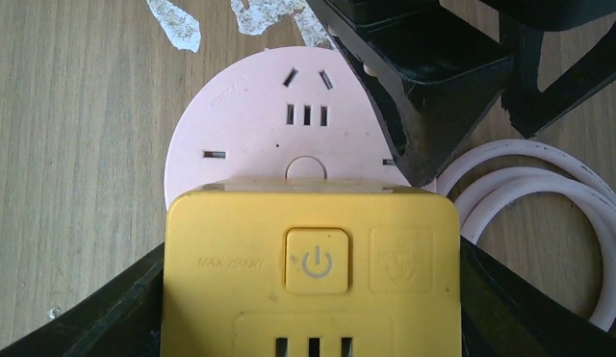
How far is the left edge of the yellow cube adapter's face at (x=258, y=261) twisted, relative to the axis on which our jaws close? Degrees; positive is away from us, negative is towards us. -3
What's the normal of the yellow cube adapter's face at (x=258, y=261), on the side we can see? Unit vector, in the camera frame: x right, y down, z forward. x=0.04, y=0.01, z=-1.00
